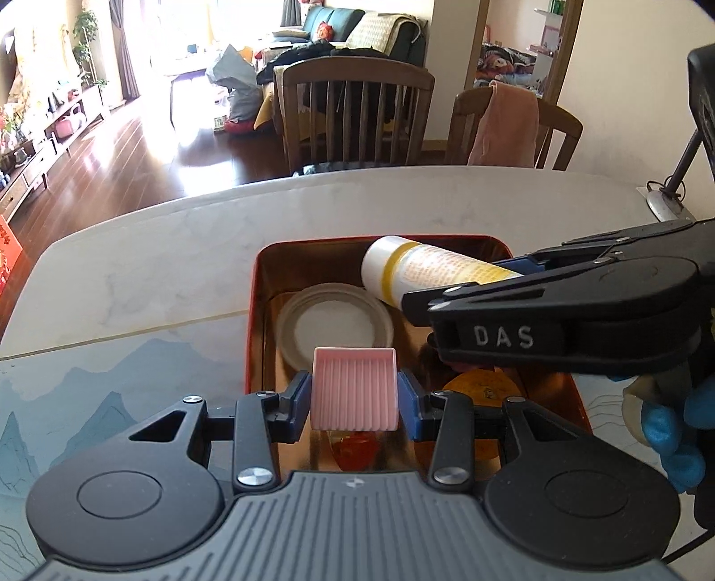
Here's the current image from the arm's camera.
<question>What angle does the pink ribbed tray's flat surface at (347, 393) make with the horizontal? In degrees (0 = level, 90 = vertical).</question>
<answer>12°.</answer>
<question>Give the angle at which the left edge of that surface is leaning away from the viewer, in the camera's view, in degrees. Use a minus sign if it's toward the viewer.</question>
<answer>4</answer>
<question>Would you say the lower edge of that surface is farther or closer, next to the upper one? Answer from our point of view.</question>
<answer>Closer.</answer>
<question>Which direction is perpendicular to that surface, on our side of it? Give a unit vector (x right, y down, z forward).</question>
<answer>x=-0.03, y=-0.48, z=-0.88</answer>
